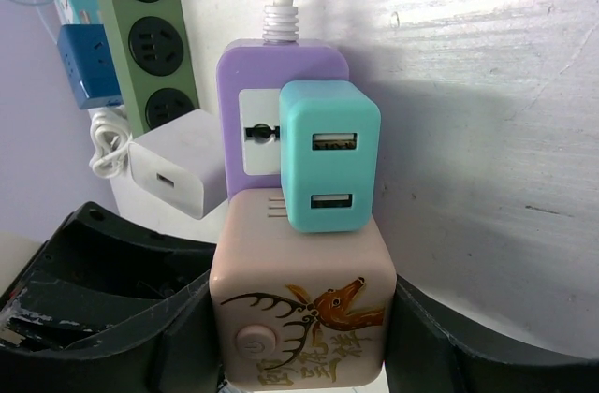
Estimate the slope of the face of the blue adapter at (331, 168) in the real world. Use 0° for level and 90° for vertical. 55 deg
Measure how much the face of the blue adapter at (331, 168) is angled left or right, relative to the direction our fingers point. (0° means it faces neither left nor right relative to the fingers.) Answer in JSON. {"direction": "right", "degrees": 5}
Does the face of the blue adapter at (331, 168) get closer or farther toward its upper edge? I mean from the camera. closer
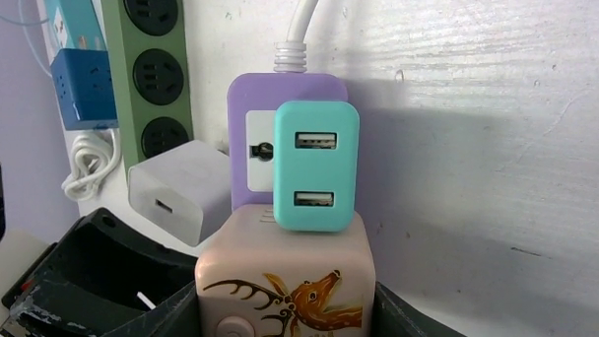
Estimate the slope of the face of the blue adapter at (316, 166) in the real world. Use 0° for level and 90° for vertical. 44 deg
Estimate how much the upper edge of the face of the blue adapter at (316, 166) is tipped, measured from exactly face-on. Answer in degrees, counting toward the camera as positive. 1
